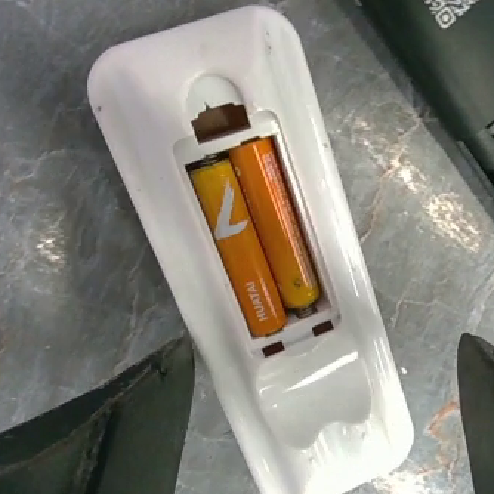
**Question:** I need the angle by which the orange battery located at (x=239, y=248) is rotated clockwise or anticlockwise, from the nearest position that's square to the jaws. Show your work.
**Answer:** Ends: upper (x=205, y=161); lower (x=272, y=333)
Axis, lower to upper (right, down, forward): x=-0.34, y=-0.91, z=-0.24
Fingers: x=0.09, y=-0.73, z=0.68
Result: anticlockwise by 20 deg

